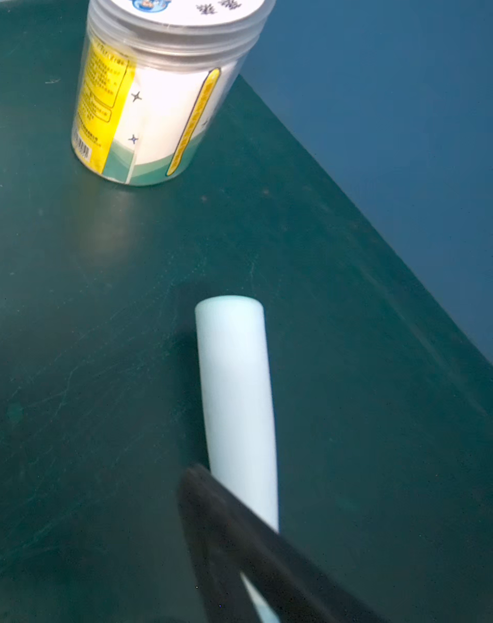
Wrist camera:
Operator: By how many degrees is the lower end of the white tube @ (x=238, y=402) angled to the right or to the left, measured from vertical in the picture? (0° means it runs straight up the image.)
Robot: 5° right
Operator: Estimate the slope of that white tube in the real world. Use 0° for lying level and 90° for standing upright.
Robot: 10°
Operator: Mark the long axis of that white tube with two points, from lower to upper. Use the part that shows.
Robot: (x=250, y=526) and (x=228, y=295)
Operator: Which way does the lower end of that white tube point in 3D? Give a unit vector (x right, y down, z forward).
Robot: (0.08, 0.95, -0.29)
